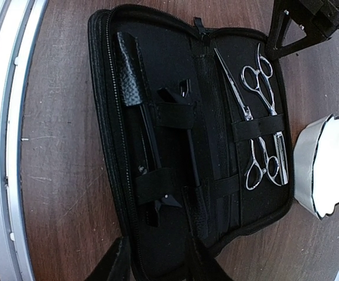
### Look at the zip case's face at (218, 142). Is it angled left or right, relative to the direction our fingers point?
right

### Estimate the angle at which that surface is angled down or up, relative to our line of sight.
down by 1 degree

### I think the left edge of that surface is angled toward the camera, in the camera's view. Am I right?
yes

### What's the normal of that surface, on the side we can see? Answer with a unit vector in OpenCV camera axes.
[0.36, 0.00, -0.93]

